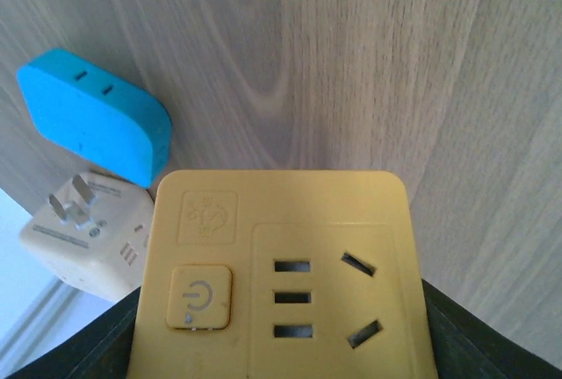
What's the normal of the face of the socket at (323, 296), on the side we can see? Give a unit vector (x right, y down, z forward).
[0.03, -0.38, -0.92]
